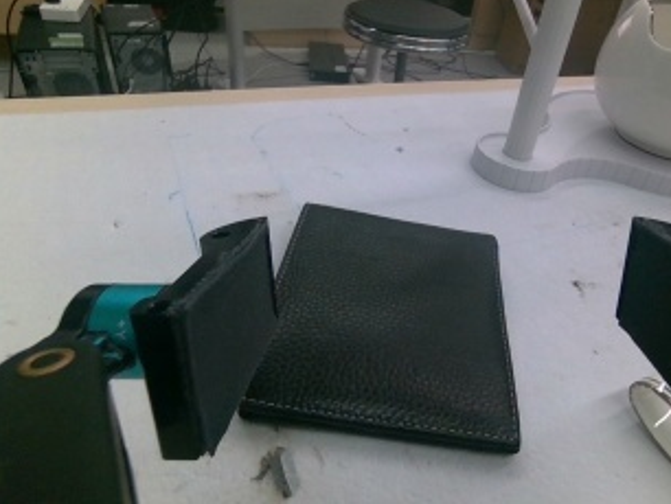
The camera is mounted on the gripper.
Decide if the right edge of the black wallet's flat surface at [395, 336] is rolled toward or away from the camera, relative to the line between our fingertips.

Away from the camera.

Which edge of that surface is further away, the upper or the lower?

The upper edge.

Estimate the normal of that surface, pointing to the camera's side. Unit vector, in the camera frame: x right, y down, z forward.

(0.05, -0.75, -0.66)

